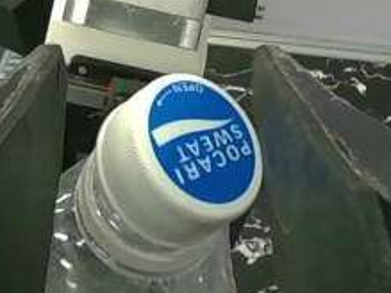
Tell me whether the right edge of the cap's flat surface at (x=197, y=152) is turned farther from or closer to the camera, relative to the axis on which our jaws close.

Farther

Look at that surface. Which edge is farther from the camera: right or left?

Right

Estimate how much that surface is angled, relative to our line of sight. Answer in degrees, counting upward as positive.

15

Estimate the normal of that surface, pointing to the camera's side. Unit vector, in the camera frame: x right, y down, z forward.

x=0.34, y=-0.24, z=-0.91

